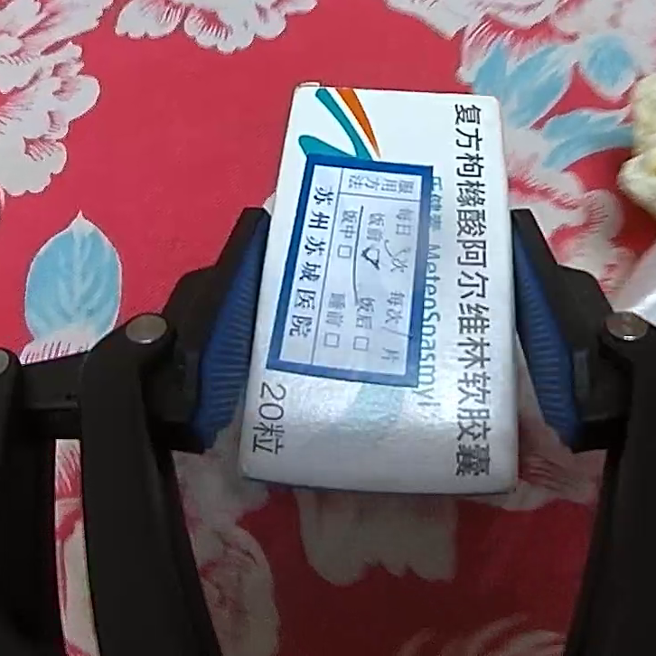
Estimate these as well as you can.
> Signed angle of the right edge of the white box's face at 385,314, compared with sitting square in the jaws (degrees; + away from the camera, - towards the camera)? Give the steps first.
Normal (right, down, forward): [-0.03, -0.26, -0.97]
Line between the fingertips: [0.99, 0.03, -0.10]
Result: 3
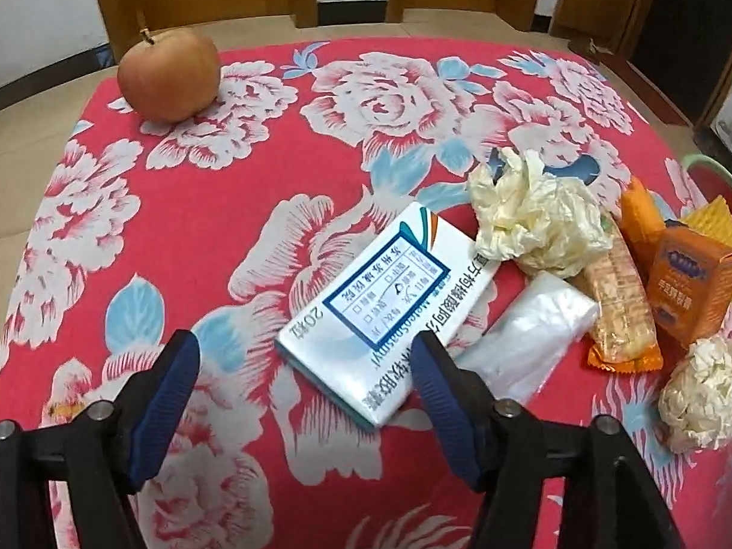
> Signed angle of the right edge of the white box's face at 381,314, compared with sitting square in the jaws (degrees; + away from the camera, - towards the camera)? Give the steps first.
Normal (right, down, forward): [0.11, -0.50, -0.86]
Line between the fingertips: [0.99, 0.00, 0.17]
Result: -2
